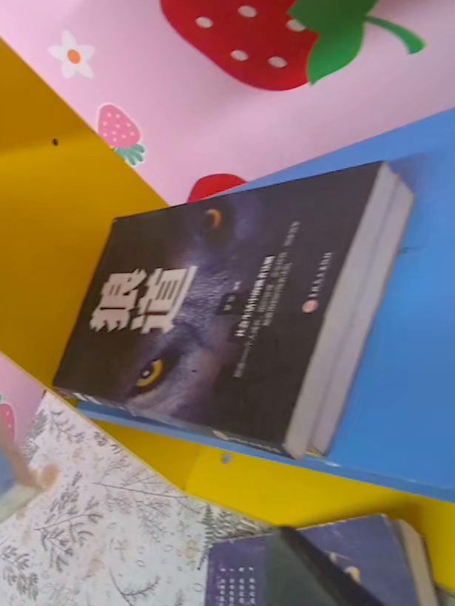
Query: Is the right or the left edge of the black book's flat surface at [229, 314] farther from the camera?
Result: The left edge.
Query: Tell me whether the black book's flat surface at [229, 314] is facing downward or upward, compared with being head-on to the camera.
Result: Upward.
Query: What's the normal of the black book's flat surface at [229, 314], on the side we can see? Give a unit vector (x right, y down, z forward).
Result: x=-0.59, y=-0.52, z=-0.61
